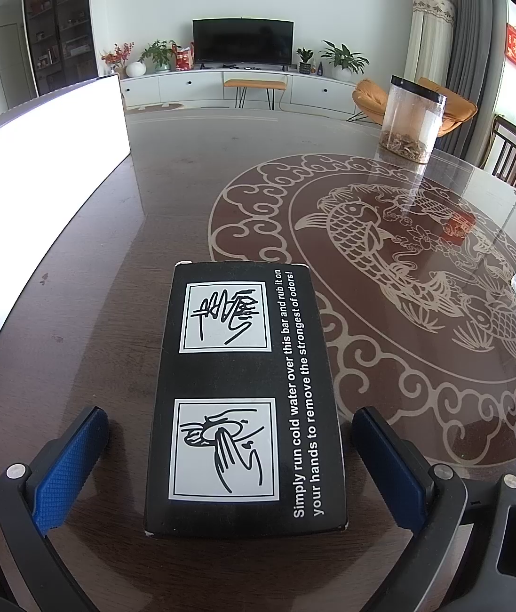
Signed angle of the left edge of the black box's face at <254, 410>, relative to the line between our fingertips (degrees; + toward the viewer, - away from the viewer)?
-1
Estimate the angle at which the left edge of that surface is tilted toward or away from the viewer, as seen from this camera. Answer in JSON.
{"direction": "toward", "degrees": 4}
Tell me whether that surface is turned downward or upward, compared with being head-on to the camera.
Up
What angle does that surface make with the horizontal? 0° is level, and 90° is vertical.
1 deg
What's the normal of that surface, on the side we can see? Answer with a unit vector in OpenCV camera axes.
(0.08, -0.61, -0.79)
